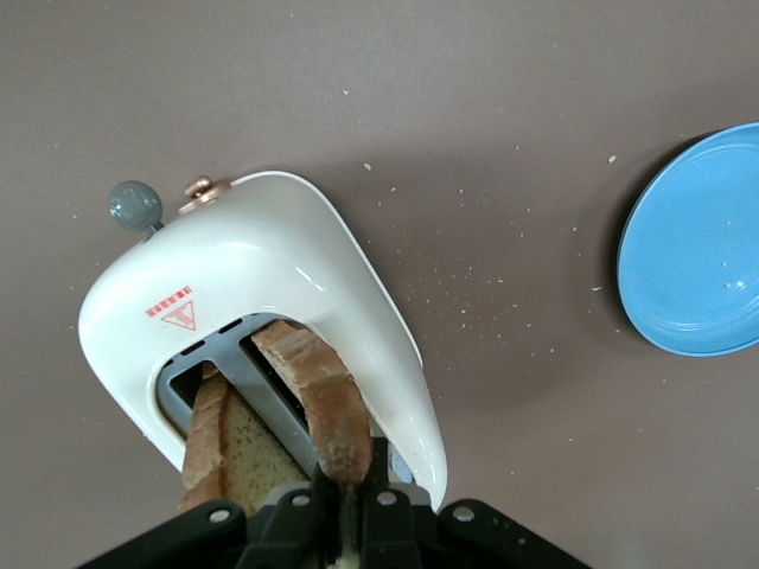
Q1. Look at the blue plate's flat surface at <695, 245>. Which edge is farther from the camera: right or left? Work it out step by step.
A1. Normal (right, down, forward): [0.09, 0.33, -0.94]
Result: right

